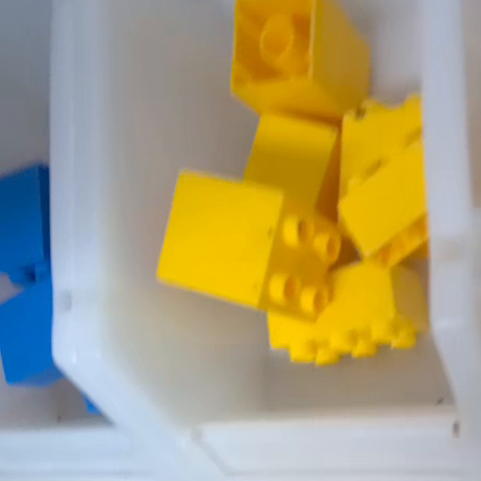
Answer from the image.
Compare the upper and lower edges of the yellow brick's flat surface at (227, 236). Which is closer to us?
The lower edge
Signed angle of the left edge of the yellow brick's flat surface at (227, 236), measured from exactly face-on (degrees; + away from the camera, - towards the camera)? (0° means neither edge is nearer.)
35
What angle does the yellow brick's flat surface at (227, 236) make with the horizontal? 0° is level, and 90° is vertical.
7°
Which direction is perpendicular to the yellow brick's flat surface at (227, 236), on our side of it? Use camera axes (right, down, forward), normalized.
[-0.53, -0.32, -0.79]
